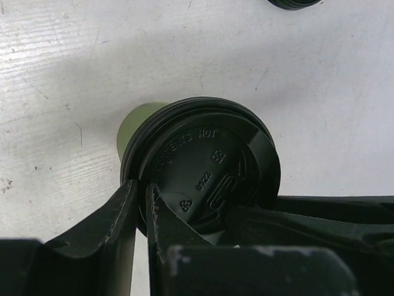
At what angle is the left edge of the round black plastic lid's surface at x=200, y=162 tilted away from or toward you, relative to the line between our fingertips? 12 deg toward me.
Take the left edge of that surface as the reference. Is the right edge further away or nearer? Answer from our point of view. Further away.
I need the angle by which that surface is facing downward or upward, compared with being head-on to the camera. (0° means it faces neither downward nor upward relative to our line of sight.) 20 deg downward.
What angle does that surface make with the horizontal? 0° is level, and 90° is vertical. 5 deg.
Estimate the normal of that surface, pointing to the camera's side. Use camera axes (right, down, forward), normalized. x=0.34, y=0.27, z=-0.90
